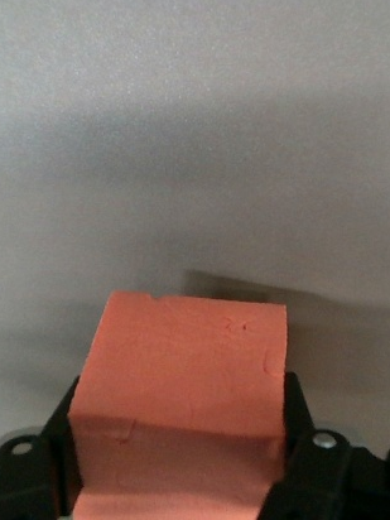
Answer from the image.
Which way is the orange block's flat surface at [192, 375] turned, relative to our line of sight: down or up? up
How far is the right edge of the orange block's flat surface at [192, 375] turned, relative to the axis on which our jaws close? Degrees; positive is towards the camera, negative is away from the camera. -2
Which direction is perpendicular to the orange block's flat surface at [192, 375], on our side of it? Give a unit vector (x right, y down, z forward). [0.00, -0.70, -0.71]
